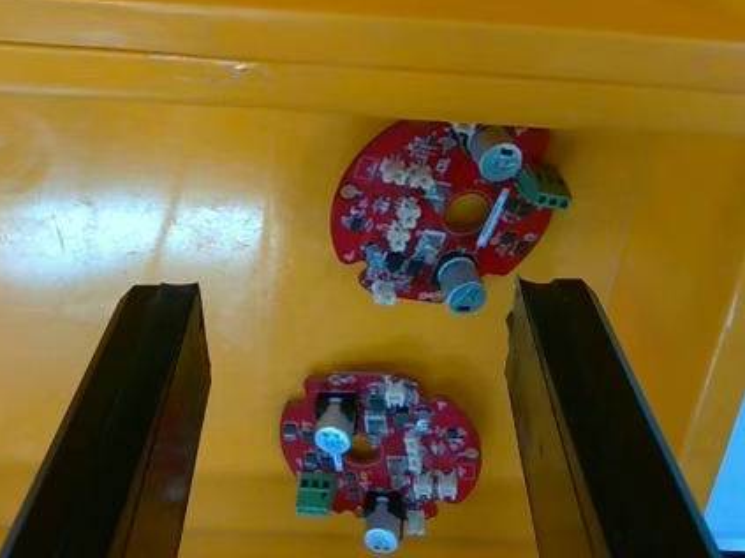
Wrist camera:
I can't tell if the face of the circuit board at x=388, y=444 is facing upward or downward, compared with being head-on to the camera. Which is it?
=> Down.
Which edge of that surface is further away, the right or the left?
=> Left.
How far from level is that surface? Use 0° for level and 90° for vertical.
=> 8°.
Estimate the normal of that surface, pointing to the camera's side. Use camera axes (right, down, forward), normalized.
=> x=-0.11, y=0.67, z=-0.74
